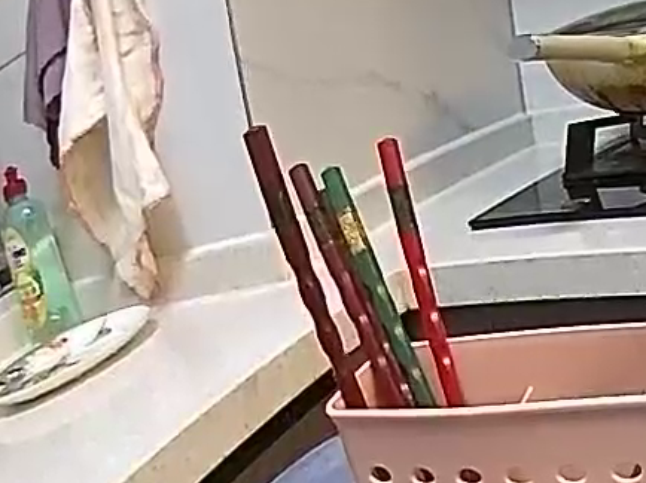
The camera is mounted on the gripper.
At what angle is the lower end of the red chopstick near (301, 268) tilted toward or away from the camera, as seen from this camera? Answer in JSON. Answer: {"direction": "away", "degrees": 7}
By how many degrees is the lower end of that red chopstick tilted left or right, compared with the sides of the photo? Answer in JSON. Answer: {"direction": "right", "degrees": 21}
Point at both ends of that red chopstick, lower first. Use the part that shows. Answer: (359, 409) and (251, 126)
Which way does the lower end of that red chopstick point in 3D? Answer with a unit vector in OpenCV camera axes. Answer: [0.38, 0.92, 0.10]
